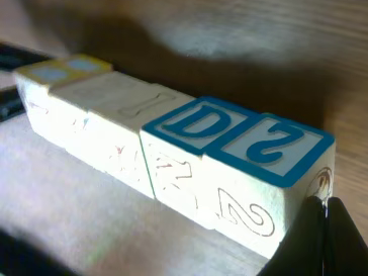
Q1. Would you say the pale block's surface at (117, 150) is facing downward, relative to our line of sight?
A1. Yes.

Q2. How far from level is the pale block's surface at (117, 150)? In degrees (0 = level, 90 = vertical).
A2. 4°.

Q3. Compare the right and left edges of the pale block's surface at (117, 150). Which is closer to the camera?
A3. The right edge.

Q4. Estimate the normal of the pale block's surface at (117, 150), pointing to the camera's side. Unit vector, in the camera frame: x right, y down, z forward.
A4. [-0.75, 0.41, -0.51]

